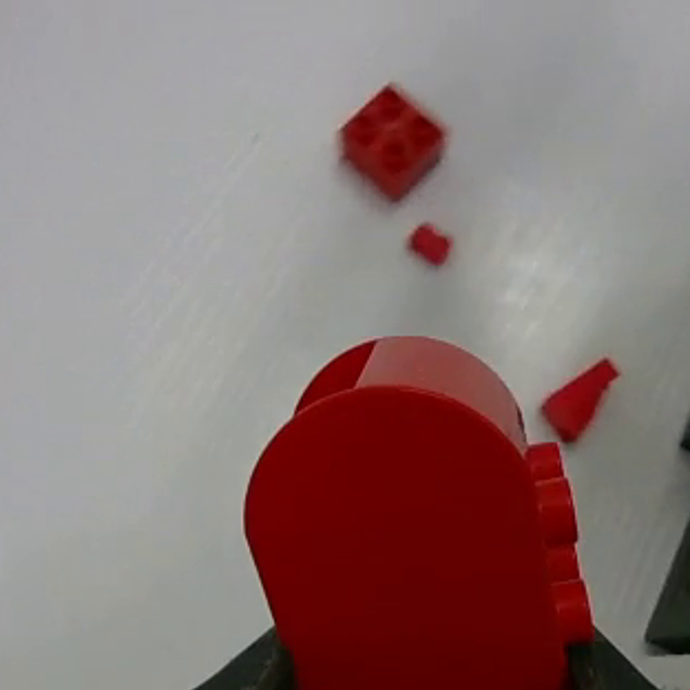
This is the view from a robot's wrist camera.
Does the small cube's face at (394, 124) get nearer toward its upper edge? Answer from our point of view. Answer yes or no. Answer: No.
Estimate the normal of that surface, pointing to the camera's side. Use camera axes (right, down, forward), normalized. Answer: [-0.05, -0.31, -0.95]
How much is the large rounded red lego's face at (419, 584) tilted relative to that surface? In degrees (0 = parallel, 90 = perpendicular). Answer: 33°.
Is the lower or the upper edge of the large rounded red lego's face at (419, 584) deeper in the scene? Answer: Lower.
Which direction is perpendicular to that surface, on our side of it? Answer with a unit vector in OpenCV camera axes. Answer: [-0.10, 0.25, -0.96]
